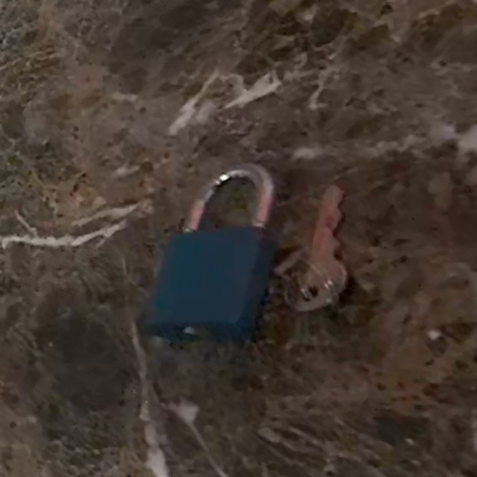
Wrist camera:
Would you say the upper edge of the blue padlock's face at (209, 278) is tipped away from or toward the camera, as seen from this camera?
away
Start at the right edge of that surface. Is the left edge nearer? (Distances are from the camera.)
no
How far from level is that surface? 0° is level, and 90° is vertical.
3 degrees
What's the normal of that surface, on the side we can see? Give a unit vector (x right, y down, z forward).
[-0.53, -0.46, -0.71]
